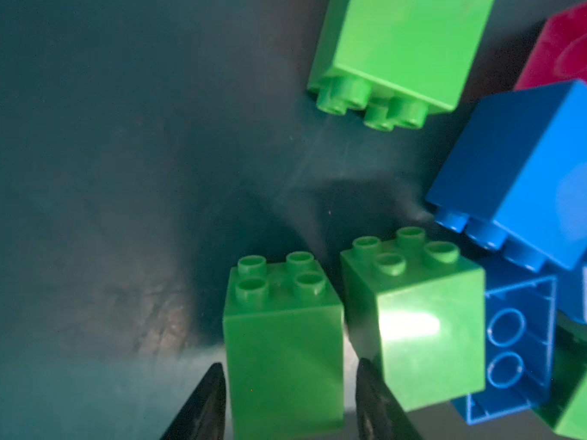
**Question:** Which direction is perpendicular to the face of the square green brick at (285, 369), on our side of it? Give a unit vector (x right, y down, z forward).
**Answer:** x=0.09, y=0.21, z=-0.97

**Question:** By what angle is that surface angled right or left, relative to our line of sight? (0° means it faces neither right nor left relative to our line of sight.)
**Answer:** 5° right

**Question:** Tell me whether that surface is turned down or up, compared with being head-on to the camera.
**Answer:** down

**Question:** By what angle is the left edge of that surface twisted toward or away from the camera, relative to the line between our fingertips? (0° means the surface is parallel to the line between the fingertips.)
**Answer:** 4° toward the camera

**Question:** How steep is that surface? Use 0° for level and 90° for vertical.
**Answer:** 6°

